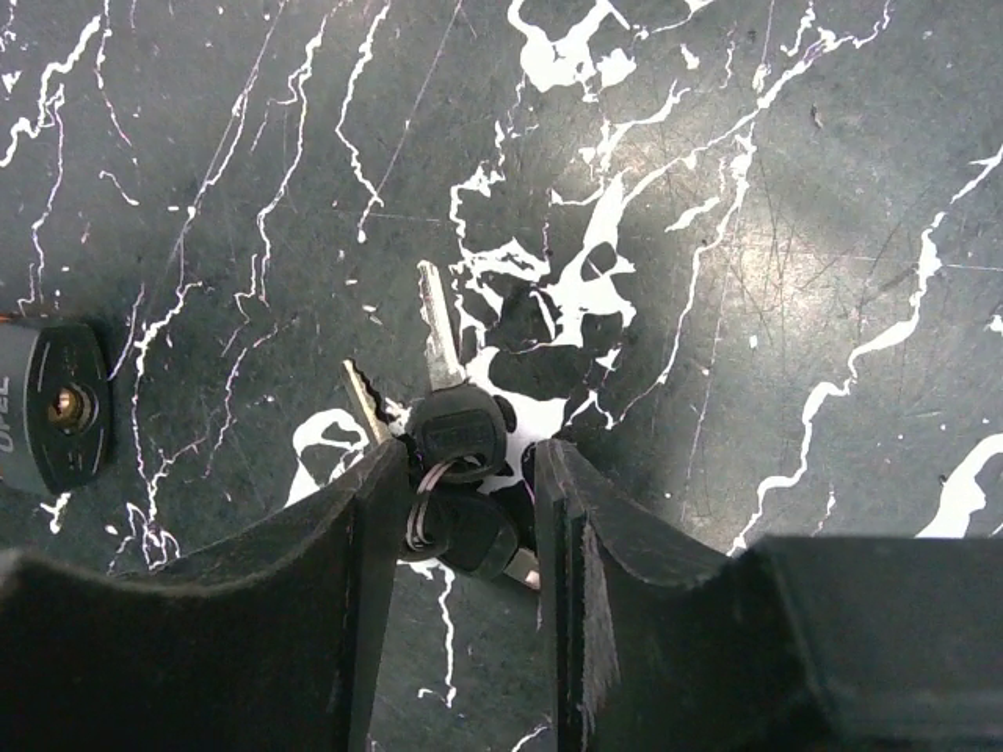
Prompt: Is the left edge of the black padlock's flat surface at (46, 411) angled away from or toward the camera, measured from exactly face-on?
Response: toward the camera

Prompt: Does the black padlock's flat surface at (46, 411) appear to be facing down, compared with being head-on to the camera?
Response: yes

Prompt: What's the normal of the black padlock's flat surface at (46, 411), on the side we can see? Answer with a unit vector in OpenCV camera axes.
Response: x=0.96, y=0.16, z=-0.25

